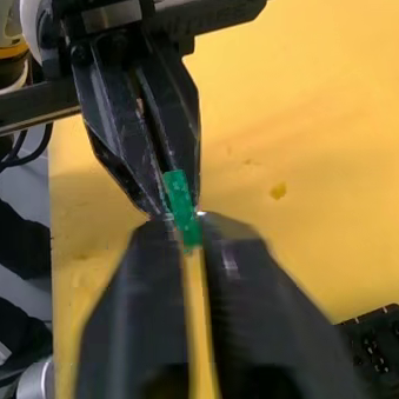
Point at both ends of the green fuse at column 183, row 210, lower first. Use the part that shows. column 195, row 250 and column 172, row 171
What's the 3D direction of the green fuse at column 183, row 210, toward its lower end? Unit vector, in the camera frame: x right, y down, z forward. [0.24, 0.74, -0.63]
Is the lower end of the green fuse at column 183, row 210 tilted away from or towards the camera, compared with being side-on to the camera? Towards.
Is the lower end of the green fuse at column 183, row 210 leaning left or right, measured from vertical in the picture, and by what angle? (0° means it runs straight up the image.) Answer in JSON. {"direction": "right", "degrees": 16}
